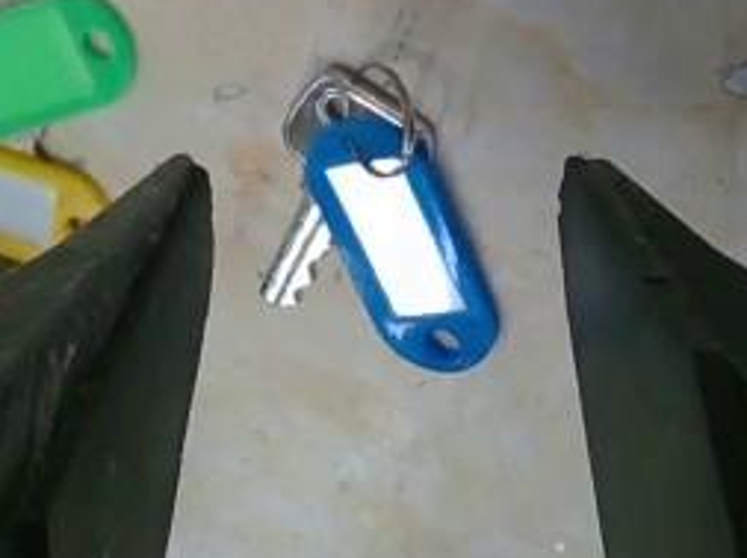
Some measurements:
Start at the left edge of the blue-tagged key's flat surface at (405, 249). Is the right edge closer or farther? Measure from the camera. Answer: closer
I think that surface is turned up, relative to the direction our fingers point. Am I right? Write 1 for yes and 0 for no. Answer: 1
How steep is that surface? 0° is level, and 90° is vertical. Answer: 4°
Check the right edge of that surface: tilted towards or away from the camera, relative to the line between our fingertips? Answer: towards
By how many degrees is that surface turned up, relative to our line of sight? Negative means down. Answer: -37
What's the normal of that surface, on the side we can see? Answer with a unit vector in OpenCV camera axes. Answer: [-0.37, 0.57, -0.73]
